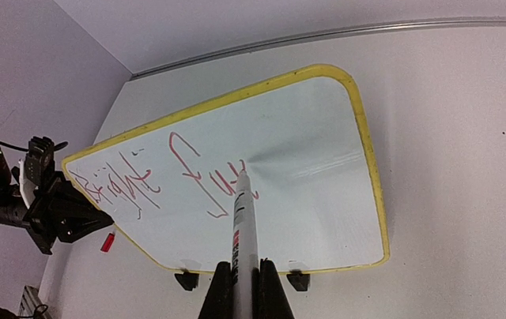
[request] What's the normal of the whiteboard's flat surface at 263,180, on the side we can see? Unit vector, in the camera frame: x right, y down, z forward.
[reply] x=-0.20, y=0.65, z=-0.73
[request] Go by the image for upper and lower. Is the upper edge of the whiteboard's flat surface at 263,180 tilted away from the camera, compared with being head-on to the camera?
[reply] No.
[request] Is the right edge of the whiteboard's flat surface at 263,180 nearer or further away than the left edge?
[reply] Nearer.
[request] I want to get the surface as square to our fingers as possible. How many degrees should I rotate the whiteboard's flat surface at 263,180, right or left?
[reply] Turn it right by 13°.
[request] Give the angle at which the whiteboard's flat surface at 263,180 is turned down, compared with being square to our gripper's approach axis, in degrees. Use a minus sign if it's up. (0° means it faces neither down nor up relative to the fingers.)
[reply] 10
